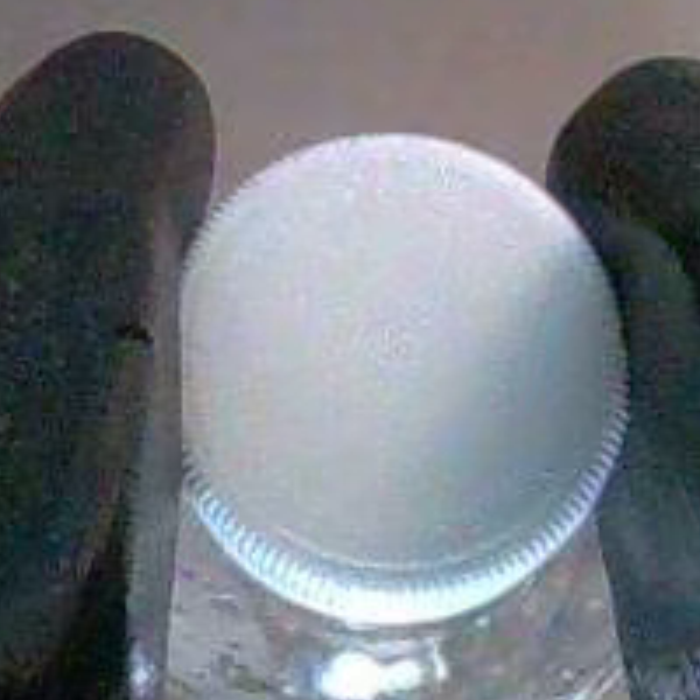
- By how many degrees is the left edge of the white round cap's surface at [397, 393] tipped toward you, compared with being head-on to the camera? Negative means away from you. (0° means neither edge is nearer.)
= 3
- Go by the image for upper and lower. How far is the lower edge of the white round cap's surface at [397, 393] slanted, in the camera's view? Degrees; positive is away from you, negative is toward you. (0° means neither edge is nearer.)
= 1
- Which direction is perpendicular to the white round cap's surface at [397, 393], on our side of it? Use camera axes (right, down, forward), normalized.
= [0.01, 0.00, -1.00]
